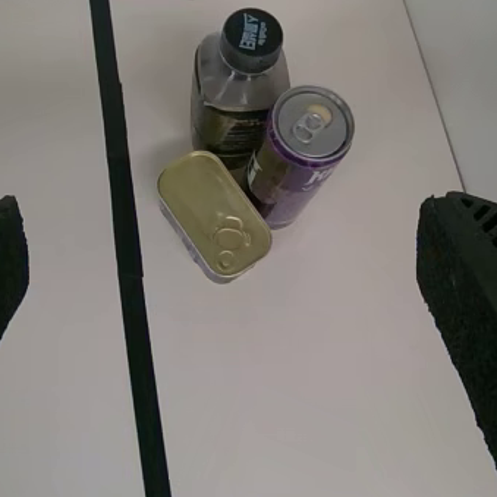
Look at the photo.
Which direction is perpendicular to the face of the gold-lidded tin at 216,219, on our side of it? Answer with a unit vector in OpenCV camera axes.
x=0.10, y=-0.20, z=-0.98

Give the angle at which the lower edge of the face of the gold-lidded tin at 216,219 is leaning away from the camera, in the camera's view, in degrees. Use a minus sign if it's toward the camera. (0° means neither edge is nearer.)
-14

